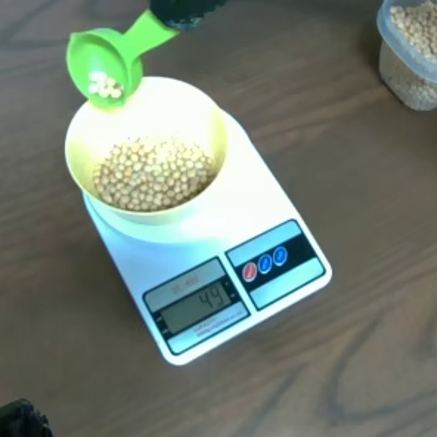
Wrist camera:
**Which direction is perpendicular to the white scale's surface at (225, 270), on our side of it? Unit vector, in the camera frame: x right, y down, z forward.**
x=0.03, y=-0.39, z=-0.92

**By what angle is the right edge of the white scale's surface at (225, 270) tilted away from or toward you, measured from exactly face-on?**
3 deg away

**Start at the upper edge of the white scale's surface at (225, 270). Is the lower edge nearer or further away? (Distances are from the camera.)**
Nearer

